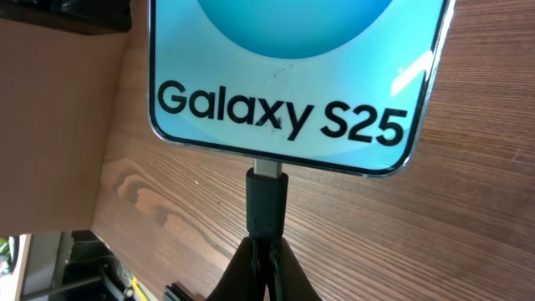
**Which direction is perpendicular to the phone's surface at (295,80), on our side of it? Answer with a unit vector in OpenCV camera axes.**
[-0.19, 0.23, -0.95]

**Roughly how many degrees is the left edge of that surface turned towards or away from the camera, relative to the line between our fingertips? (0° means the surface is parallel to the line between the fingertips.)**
away by 11°

